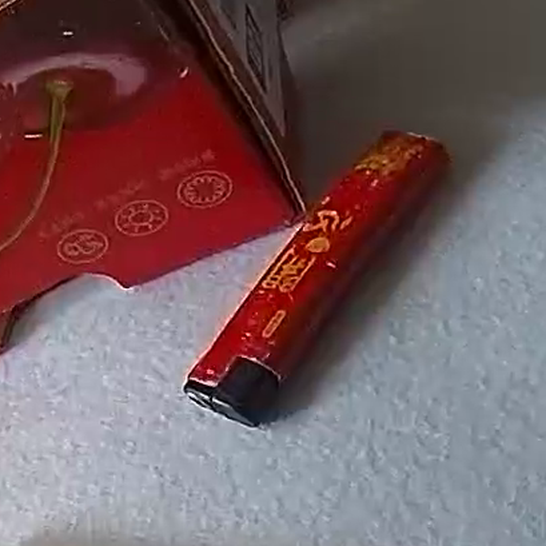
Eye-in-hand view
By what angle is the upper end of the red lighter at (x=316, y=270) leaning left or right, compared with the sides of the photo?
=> Right by 37 degrees.
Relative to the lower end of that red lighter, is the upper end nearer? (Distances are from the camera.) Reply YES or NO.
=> NO
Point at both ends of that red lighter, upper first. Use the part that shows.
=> (x=427, y=133) and (x=216, y=415)
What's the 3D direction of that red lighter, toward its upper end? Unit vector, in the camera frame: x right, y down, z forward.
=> [0.53, -0.76, 0.38]
